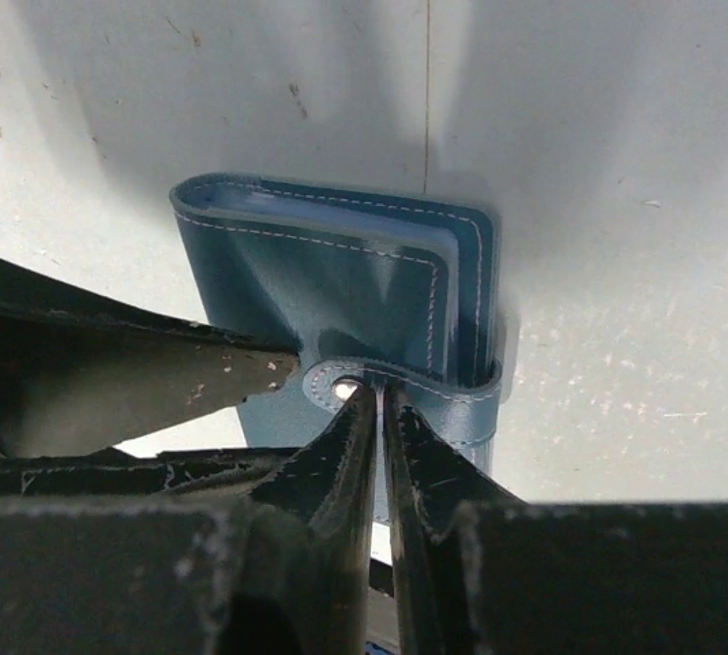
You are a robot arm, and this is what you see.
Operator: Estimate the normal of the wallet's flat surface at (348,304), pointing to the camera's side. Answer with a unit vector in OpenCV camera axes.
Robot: [-0.42, 0.57, -0.70]
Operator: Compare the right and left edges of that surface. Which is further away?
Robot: the left edge
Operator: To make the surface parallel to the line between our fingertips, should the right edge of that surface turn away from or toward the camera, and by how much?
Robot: turn it 24° away from the camera
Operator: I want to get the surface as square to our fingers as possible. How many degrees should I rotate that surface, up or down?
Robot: turn it 12° down
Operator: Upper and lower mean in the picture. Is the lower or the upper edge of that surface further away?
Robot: the lower edge
